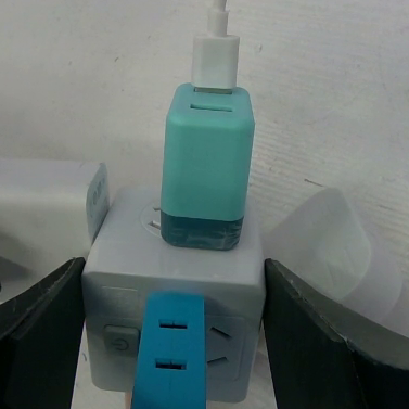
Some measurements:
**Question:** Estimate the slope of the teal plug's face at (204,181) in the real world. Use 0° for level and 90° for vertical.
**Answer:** 45°

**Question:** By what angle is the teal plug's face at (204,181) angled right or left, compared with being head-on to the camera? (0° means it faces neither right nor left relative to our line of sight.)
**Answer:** Left by 3°

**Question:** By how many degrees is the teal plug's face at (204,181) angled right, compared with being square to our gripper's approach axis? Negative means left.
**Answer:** -6

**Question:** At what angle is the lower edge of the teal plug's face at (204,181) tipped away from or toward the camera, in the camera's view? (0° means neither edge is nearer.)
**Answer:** Away by 24°

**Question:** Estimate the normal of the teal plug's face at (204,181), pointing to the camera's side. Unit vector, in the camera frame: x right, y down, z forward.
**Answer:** x=-0.04, y=0.46, z=-0.89

